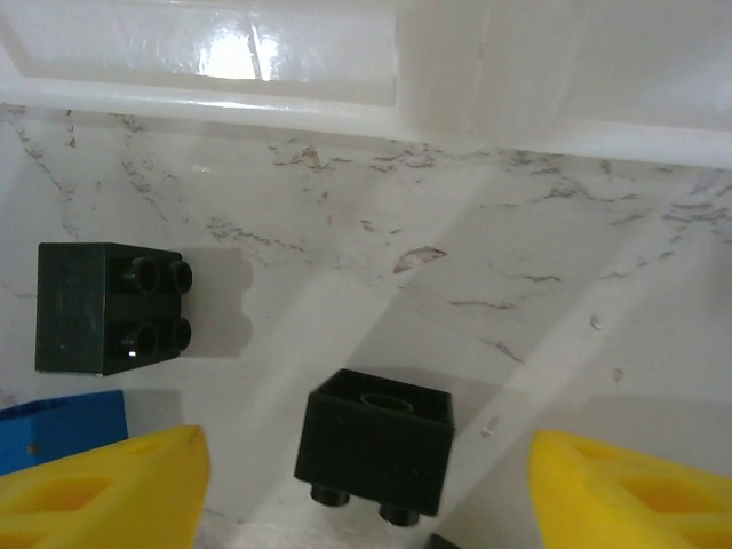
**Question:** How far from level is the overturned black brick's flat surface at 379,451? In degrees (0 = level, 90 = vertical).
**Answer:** 3 deg

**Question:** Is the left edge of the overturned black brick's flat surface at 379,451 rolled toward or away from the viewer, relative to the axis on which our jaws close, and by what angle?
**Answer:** 6 deg away

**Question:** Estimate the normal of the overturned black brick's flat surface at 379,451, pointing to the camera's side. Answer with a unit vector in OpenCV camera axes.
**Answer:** x=-0.12, y=-0.06, z=-0.99

